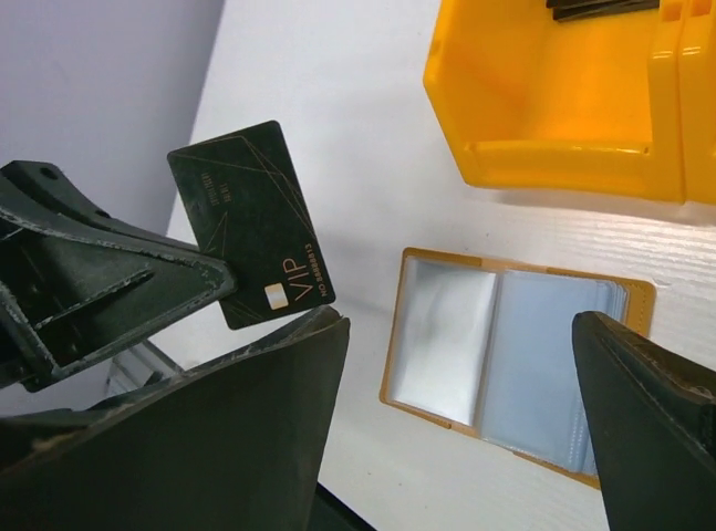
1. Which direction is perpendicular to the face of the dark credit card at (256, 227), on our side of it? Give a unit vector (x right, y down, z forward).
[-0.20, 0.15, -0.97]
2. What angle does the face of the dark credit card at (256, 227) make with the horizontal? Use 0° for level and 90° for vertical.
41 degrees.
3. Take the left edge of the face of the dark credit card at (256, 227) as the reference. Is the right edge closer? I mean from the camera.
Yes.
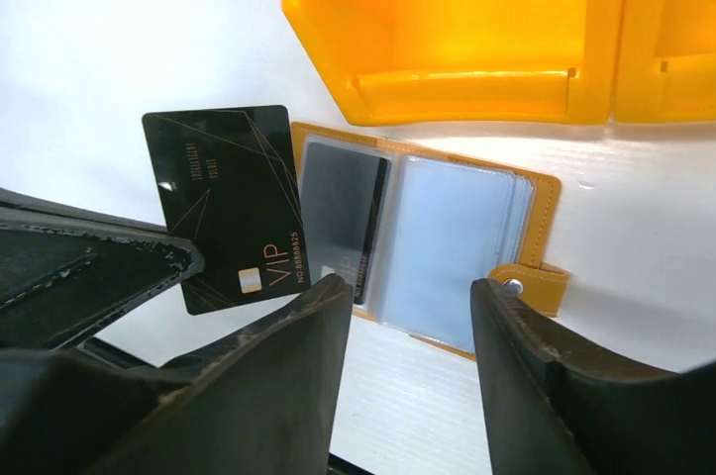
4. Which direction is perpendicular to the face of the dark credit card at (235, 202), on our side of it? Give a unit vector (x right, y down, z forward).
[0.27, 0.24, -0.93]
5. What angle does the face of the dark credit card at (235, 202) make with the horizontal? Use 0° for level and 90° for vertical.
46 degrees.
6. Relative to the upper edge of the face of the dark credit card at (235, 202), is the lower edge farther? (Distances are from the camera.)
Yes.
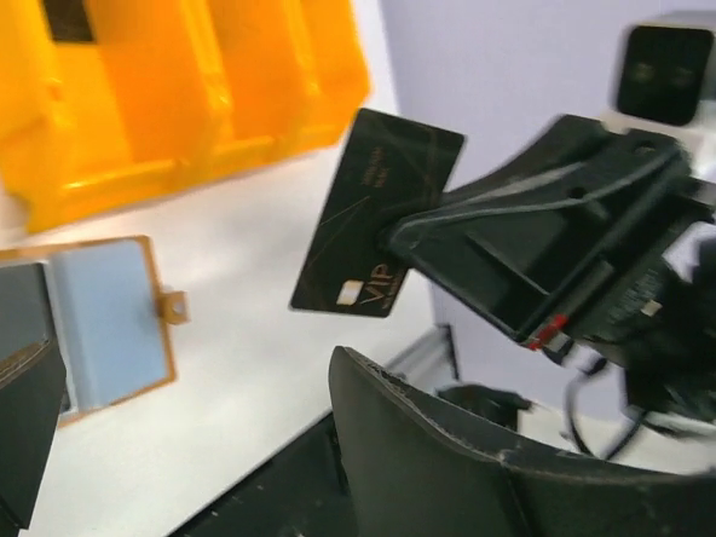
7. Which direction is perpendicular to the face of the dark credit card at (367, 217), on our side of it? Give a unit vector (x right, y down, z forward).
[0.44, 0.40, -0.80]
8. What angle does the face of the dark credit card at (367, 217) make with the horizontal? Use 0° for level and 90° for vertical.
47 degrees.
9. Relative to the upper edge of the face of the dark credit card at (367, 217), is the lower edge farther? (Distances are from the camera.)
Yes.
